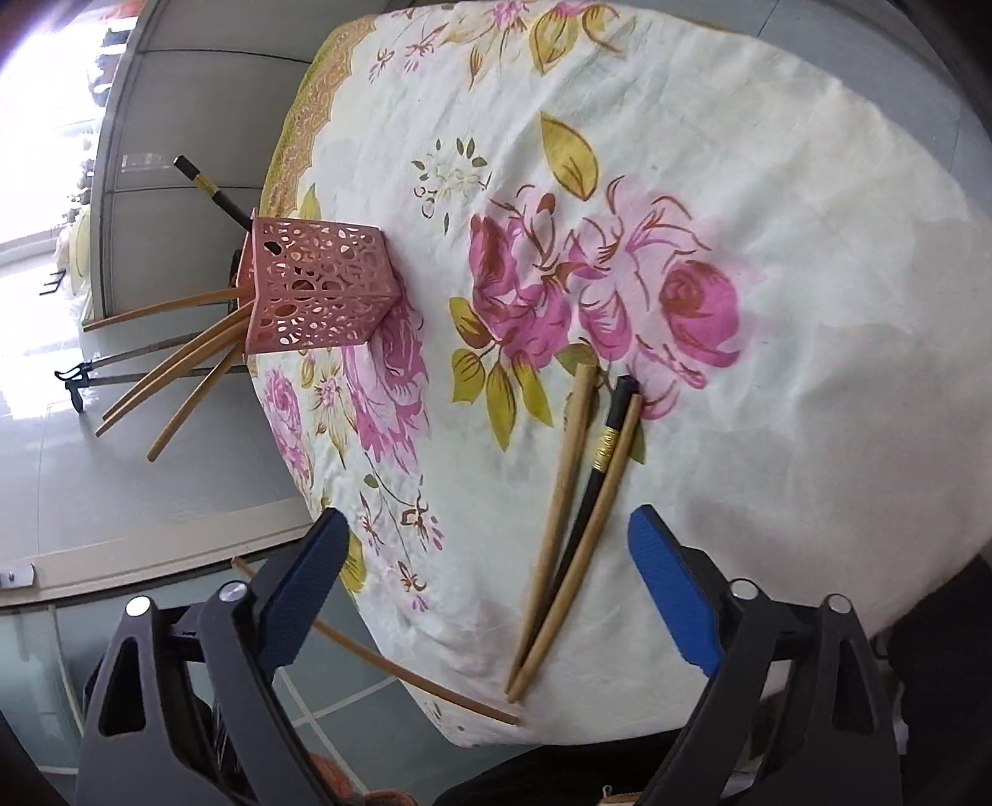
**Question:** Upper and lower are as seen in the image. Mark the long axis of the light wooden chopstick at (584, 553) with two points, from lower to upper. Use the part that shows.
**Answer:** (511, 702) and (640, 394)

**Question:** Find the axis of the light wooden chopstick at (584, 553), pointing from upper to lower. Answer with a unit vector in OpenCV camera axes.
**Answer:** x=-0.18, y=0.93, z=0.32

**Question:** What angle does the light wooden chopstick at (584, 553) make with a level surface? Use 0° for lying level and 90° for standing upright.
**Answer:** 1°

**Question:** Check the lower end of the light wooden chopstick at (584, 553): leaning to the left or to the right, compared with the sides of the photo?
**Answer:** to the left

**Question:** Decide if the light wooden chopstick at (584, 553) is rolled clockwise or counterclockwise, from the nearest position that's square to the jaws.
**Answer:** clockwise

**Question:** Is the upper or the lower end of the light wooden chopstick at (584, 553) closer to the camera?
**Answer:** the upper end

